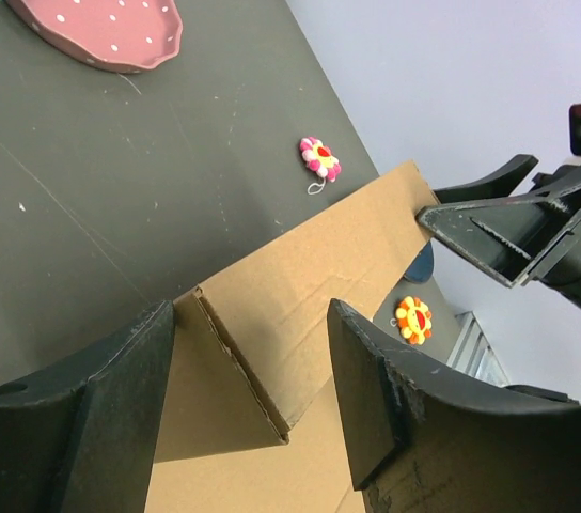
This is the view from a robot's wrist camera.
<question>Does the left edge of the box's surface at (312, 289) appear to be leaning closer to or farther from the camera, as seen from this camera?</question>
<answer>Closer</answer>
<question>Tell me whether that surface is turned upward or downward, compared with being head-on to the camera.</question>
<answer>Up</answer>
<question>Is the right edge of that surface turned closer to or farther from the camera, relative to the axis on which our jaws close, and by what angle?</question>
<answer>Farther by 41°</answer>
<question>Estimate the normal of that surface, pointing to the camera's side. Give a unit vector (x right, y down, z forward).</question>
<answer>[0.71, -0.38, -0.59]</answer>
